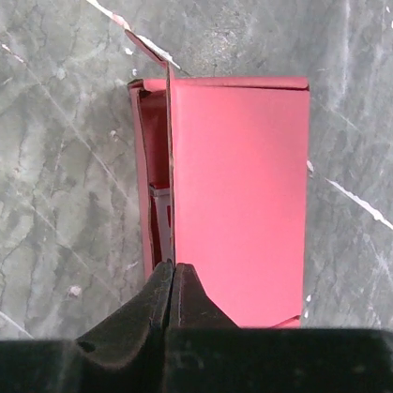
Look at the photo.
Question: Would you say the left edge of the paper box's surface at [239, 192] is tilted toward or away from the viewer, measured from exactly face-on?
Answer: toward

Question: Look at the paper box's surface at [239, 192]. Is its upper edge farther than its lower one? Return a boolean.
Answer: false

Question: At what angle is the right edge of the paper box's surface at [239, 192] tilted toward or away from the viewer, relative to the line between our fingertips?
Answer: away by 32 deg

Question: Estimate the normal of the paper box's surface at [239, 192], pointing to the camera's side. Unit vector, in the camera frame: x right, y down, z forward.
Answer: x=0.53, y=0.13, z=-0.84

